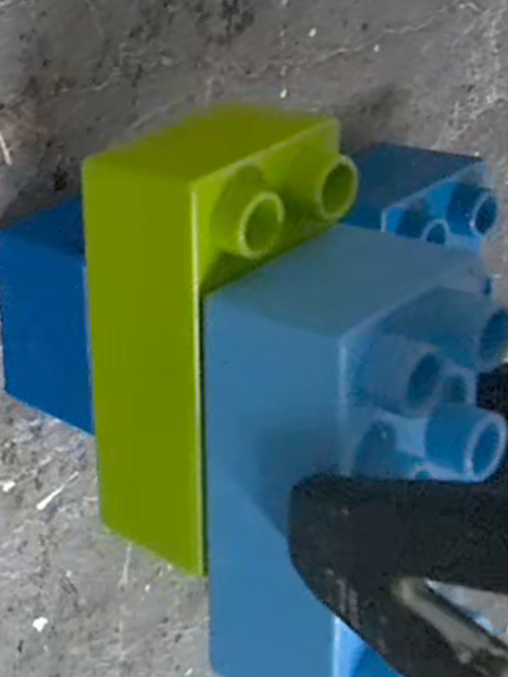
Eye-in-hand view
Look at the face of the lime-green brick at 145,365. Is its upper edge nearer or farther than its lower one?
Nearer.
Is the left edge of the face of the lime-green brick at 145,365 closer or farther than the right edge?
Farther.
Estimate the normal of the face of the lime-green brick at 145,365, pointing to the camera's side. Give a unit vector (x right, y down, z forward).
[-0.54, 0.35, -0.77]
